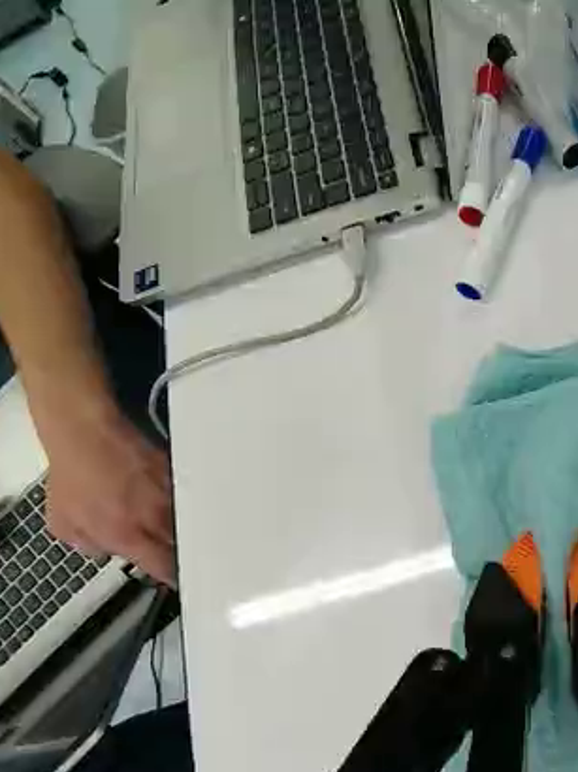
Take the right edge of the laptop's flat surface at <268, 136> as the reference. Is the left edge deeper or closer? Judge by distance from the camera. Deeper
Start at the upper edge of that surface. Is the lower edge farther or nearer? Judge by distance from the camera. Nearer
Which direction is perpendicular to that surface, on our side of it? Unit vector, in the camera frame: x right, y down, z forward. x=-0.56, y=-0.39, z=-0.73
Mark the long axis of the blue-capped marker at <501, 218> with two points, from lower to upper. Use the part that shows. <468, 297> and <539, 127>
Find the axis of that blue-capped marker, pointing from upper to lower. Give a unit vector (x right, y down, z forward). x=-0.41, y=0.90, z=-0.14
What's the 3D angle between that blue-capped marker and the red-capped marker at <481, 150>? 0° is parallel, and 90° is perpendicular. 16°
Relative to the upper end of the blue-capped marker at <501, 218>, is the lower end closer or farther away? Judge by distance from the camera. Closer
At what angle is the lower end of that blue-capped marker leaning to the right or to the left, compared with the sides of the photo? 23° left
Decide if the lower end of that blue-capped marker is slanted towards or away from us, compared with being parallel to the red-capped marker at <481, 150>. Away
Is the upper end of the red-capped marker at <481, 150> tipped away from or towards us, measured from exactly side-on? Away
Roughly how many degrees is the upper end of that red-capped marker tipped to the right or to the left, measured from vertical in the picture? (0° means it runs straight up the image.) 7° right
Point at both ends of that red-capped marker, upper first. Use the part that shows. <492, 63> and <472, 226>
